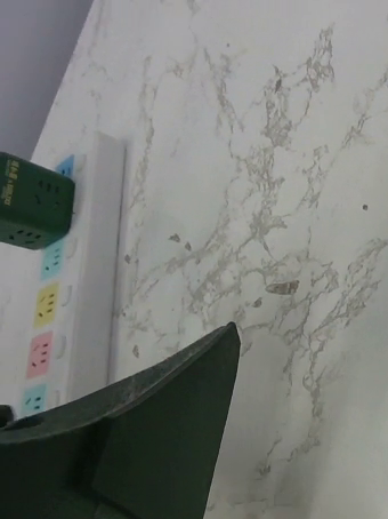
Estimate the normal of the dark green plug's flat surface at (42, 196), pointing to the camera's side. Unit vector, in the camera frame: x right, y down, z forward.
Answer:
(0.67, -0.24, -0.70)
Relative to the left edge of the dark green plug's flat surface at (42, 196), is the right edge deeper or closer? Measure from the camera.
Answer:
deeper
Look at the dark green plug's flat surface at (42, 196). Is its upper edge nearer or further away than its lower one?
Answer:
further away
